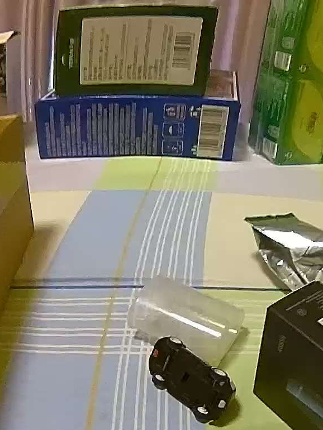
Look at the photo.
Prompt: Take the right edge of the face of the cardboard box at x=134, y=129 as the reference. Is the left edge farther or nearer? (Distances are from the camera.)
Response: Farther.

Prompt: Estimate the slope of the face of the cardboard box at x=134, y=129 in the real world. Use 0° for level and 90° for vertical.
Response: 90 degrees.

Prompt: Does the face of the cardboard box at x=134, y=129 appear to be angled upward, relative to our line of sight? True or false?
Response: False.

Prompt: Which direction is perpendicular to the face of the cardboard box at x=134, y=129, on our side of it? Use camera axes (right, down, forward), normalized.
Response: (-0.09, 0.50, -0.86)

